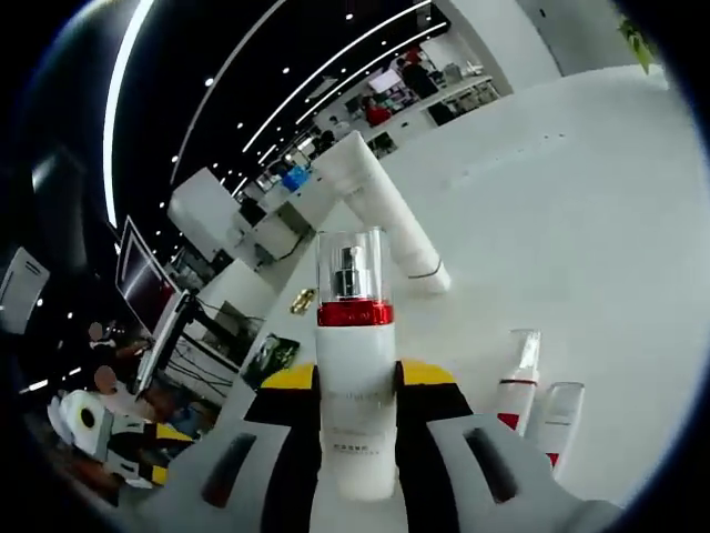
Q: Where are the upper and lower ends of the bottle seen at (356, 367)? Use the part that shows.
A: (353, 228) and (360, 501)
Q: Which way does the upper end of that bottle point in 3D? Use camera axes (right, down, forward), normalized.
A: (-0.02, -0.98, 0.17)
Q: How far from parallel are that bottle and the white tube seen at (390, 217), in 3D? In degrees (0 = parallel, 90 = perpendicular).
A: 52 deg
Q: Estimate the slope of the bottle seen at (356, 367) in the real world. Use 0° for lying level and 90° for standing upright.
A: 36 deg
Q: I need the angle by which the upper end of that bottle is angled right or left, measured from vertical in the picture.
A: 1 deg left
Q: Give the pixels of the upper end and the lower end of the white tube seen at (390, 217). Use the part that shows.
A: (333, 145) and (442, 293)
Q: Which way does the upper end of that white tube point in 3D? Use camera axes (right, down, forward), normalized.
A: (-0.61, -0.68, -0.41)
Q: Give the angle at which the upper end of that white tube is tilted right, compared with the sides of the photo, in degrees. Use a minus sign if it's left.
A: -37
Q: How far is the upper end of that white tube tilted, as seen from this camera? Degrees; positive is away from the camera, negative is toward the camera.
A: -24
